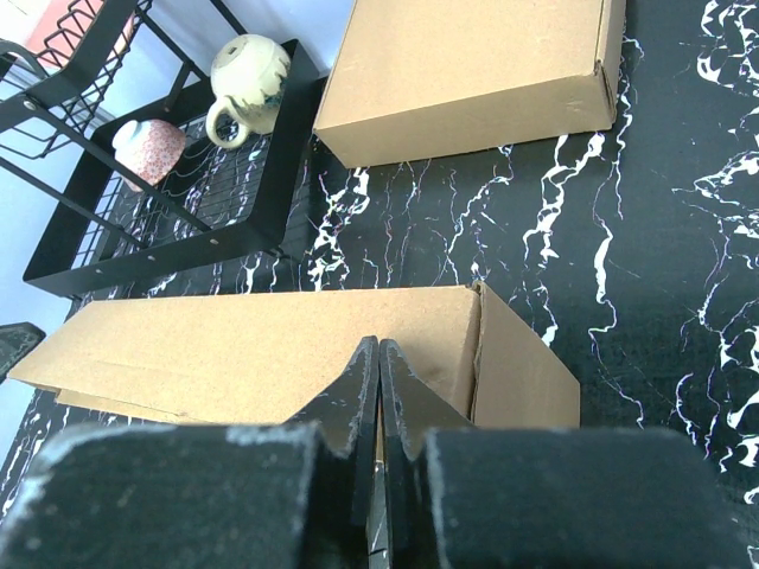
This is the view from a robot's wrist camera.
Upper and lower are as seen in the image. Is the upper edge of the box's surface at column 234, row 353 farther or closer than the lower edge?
Farther.

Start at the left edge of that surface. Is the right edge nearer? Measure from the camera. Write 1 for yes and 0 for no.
1

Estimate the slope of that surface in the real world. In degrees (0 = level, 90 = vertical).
17°.

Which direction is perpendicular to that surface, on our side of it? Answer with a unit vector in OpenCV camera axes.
[-0.43, -0.64, -0.64]

